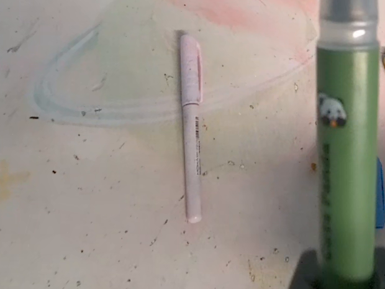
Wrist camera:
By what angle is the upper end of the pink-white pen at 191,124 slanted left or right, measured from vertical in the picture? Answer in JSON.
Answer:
{"direction": "left", "degrees": 1}
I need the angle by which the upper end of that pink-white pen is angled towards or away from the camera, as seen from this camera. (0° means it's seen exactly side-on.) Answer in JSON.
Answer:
{"direction": "away", "degrees": 15}
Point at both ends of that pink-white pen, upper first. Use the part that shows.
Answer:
190,33 and 193,223
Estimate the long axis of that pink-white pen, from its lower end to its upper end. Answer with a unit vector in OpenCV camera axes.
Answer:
(-0.06, -0.98, 0.21)
